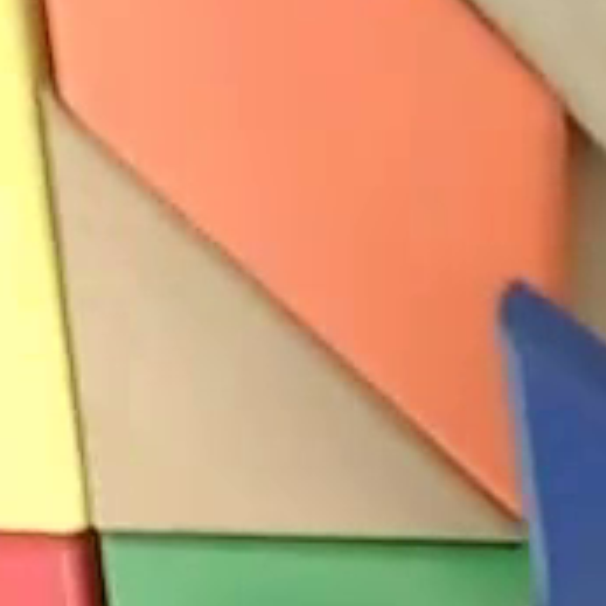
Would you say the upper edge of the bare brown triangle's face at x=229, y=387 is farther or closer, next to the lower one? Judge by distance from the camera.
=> closer
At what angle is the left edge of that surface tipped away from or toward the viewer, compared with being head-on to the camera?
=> 18° away from the viewer
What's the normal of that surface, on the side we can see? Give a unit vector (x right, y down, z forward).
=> x=-0.24, y=0.37, z=-0.90
